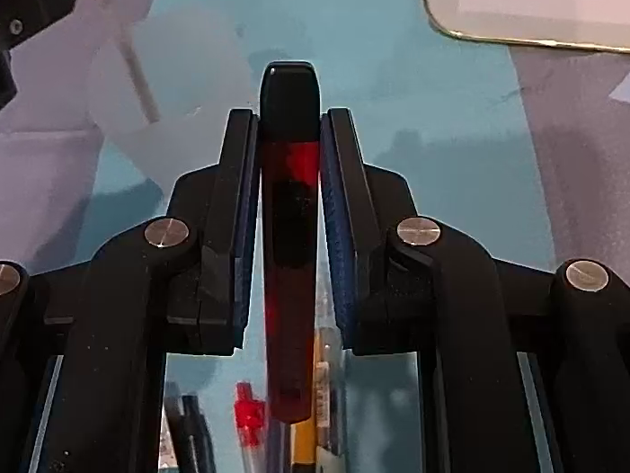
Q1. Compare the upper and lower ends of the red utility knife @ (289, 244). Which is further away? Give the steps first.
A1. Ends: lower (290, 424); upper (288, 62)
Axis, upper to lower (right, down, forward): [0.00, 0.93, 0.36]
Result: The lower end

